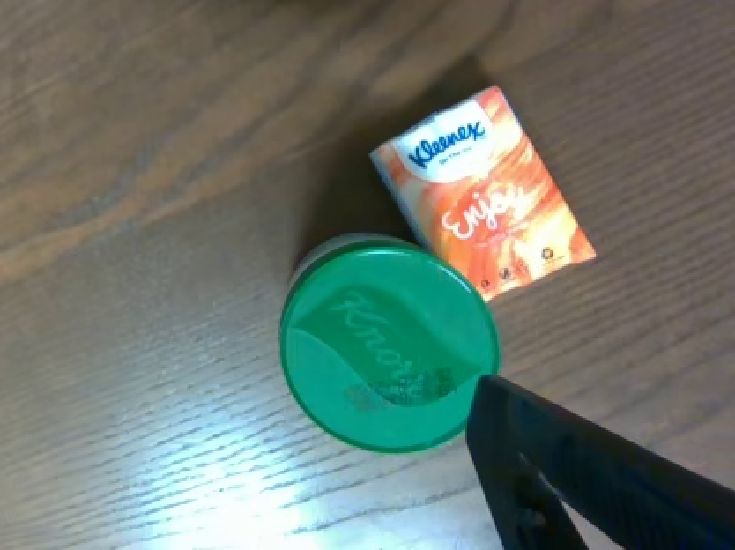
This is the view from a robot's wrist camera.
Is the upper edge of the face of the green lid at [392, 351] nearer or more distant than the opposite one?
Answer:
nearer
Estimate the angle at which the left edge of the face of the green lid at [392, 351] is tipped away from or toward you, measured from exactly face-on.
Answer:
7 degrees toward
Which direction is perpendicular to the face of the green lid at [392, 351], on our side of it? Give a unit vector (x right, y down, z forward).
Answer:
(0.09, 0.11, -0.99)
